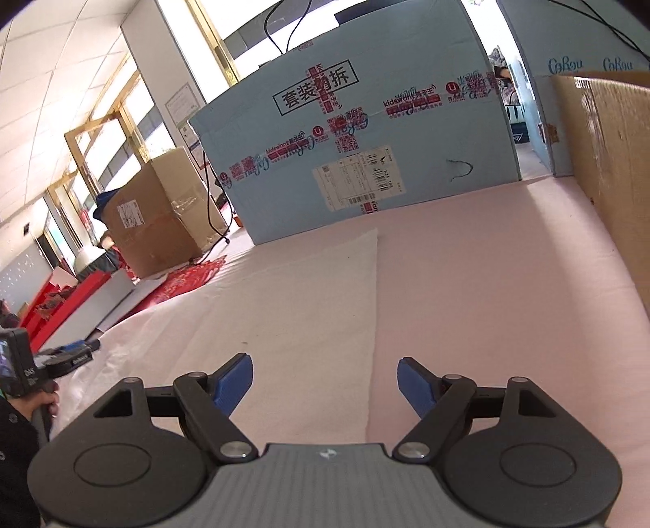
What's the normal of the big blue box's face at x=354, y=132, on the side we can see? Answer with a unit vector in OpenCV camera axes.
[-0.35, 0.53, -0.77]
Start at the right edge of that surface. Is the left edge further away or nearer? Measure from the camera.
further away
